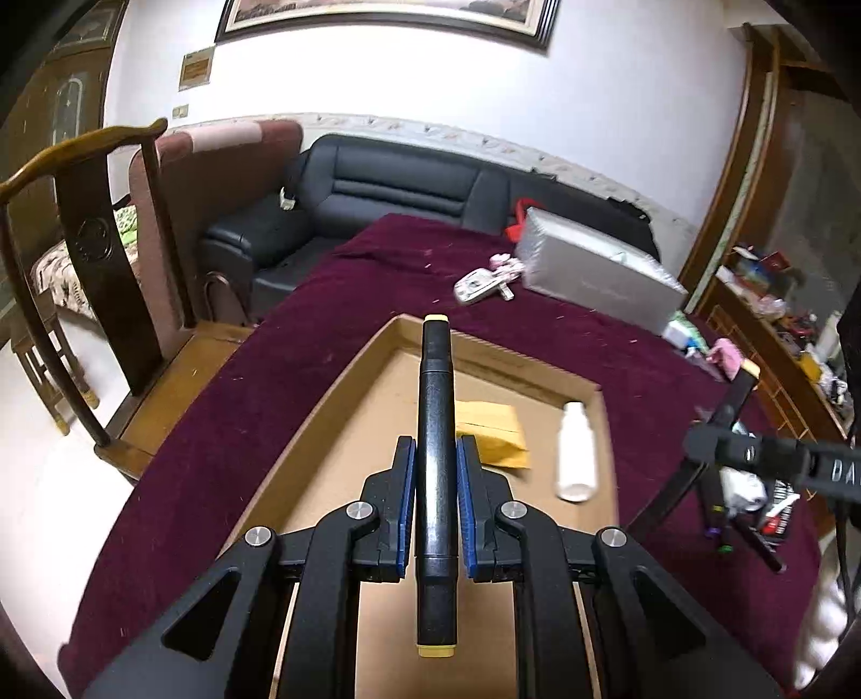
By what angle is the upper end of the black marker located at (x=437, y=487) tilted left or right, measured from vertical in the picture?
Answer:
0°
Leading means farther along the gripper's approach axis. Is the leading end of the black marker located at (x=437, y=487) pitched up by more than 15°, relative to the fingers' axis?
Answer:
Yes
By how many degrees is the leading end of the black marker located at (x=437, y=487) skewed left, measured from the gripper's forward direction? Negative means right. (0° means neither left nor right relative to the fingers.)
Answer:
-1
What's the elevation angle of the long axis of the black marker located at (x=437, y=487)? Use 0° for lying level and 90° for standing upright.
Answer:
9°
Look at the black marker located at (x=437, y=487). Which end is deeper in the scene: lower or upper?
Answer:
The upper end
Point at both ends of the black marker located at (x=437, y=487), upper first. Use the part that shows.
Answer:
(x=437, y=314) and (x=436, y=656)
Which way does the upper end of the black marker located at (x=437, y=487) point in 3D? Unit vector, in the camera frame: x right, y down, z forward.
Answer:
[0.01, -0.74, 0.67]
